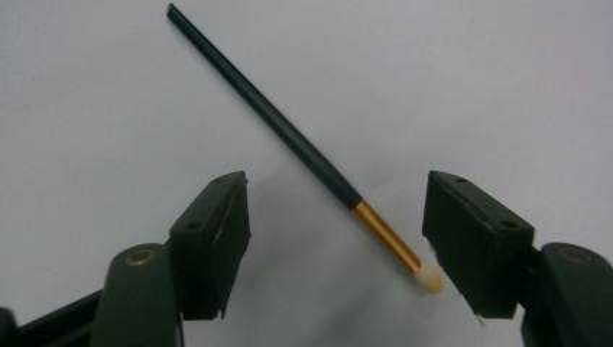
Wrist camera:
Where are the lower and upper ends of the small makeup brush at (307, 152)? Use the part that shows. (440, 290) and (167, 7)
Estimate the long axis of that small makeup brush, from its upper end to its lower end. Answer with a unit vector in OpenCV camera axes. x=0.70, y=0.72, z=0.01
